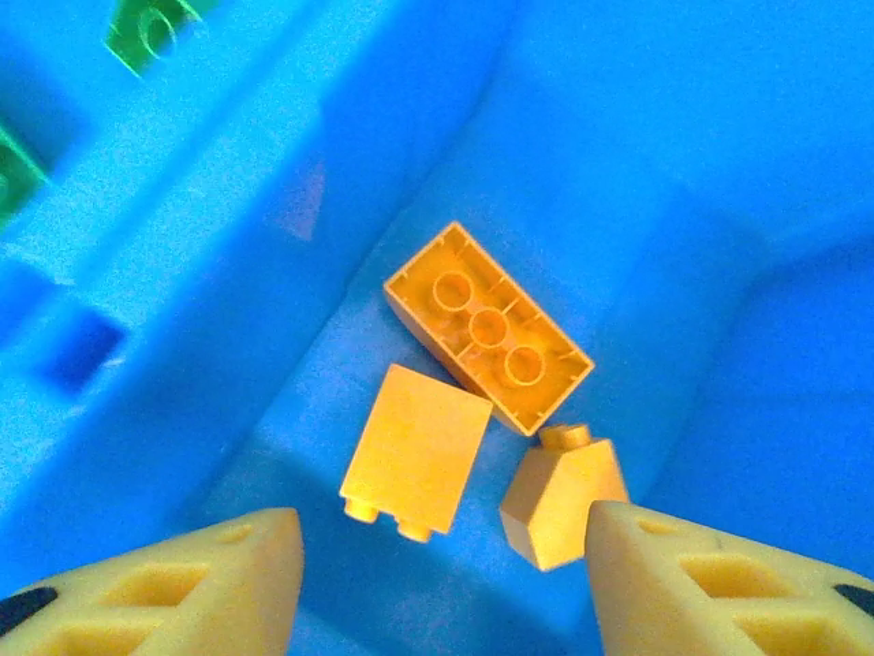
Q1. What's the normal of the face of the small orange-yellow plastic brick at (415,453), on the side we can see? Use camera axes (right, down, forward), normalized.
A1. [0.16, -0.13, -0.98]

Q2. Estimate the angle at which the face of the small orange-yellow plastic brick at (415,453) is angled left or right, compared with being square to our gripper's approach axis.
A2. right by 12°

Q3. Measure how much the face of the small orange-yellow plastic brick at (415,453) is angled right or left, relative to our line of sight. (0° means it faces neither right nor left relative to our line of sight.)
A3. right by 7°

